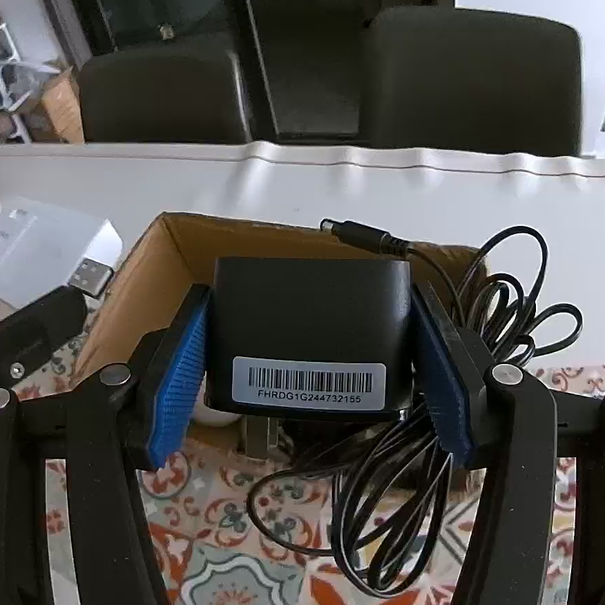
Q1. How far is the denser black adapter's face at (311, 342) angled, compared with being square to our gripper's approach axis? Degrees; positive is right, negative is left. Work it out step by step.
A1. Normal (right, down, forward): (-0.10, -0.07, -0.99)
Fingers: (0.01, -0.51, 0.86)
Result: -6

